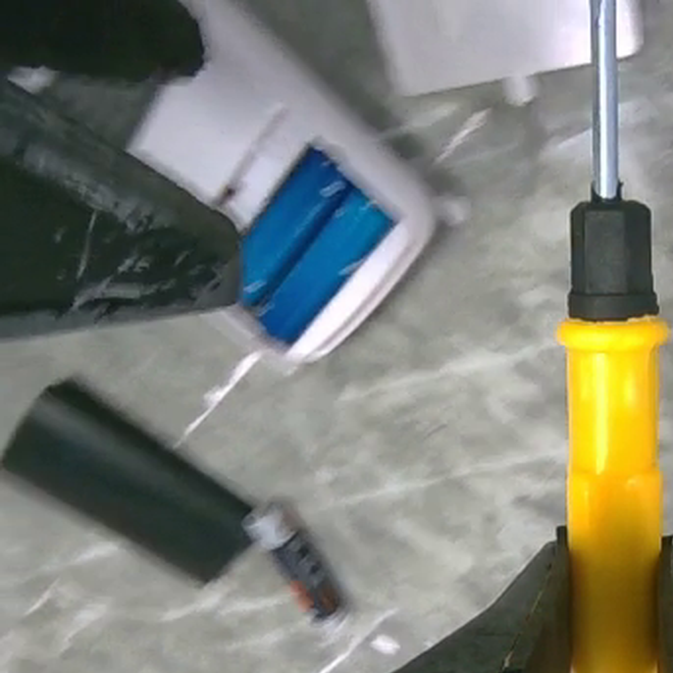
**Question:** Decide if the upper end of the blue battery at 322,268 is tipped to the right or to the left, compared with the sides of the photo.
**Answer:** to the right

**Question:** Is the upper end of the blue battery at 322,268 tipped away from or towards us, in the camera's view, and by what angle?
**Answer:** 32° towards us

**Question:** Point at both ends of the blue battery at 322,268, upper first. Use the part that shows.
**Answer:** 375,202 and 269,334

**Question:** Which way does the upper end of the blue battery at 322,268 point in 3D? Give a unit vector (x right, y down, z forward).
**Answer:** (0.52, -0.63, -0.57)

